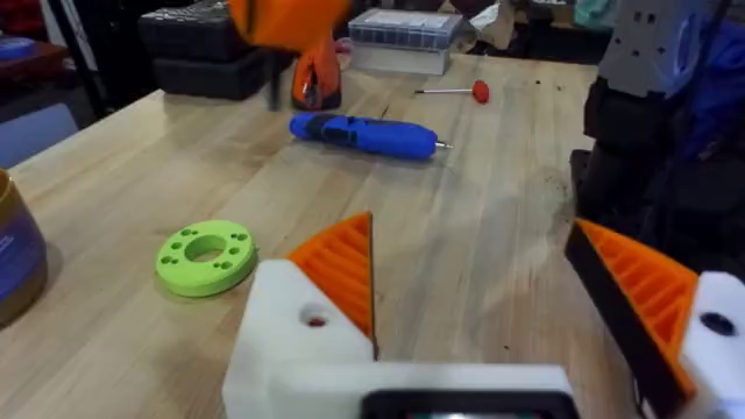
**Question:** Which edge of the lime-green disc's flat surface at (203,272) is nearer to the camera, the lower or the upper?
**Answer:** lower

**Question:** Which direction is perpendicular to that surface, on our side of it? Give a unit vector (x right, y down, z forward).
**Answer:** x=-0.01, y=-0.79, z=-0.62

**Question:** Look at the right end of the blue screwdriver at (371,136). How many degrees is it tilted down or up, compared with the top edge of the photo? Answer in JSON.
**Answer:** {"direction": "down", "degrees": 10}

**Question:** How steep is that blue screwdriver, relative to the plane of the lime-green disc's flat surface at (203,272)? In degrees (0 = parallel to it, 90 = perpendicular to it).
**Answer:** 1 degree

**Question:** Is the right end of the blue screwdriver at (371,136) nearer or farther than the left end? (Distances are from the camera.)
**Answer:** nearer

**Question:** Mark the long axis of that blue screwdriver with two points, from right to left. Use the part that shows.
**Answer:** (451,149) and (290,122)

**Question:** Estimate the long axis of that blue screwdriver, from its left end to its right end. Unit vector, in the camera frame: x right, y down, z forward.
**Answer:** x=0.93, y=0.21, z=-0.31

